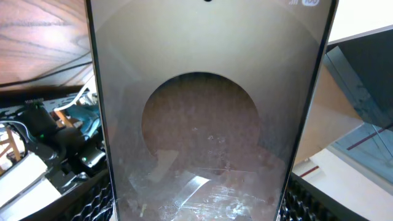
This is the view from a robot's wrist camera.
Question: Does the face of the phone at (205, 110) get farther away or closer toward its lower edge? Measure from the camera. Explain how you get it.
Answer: Normal (right, down, forward): x=-0.01, y=0.34, z=-0.94
Result: Farther away

